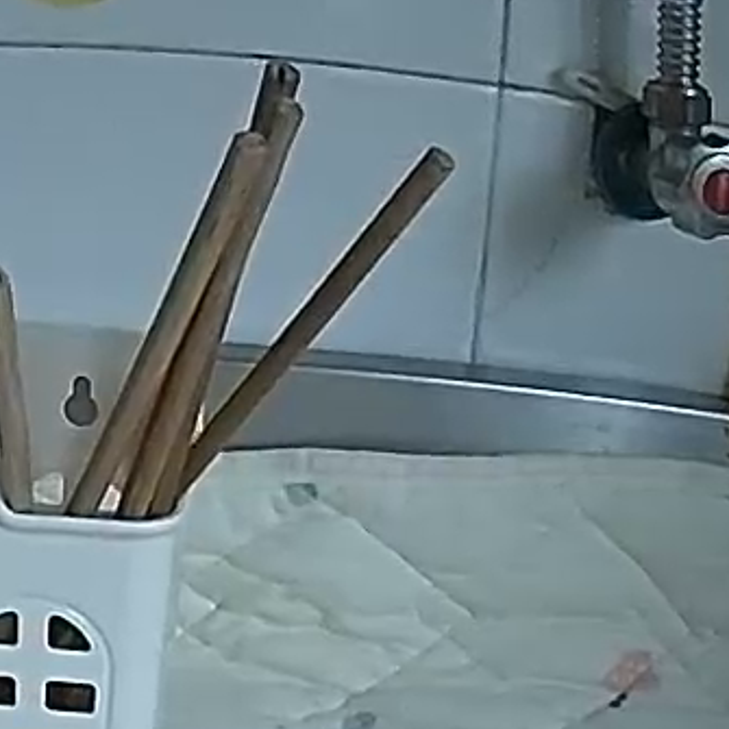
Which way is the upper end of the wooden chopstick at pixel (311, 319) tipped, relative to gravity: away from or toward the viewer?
Toward.

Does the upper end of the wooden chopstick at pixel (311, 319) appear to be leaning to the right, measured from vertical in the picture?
Yes.

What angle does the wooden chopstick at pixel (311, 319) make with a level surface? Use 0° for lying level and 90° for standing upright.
56°.

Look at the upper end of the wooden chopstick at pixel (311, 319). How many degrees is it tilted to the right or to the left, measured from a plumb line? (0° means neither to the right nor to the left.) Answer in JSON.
{"direction": "right", "degrees": 30}

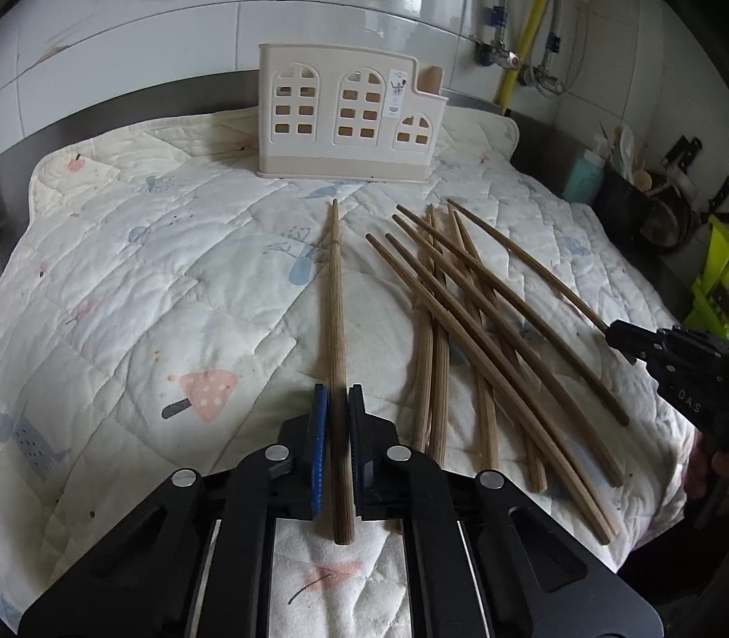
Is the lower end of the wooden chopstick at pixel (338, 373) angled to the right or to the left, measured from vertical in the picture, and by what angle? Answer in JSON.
{"direction": "right", "degrees": 1}

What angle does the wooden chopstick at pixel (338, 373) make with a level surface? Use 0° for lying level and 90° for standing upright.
2°.

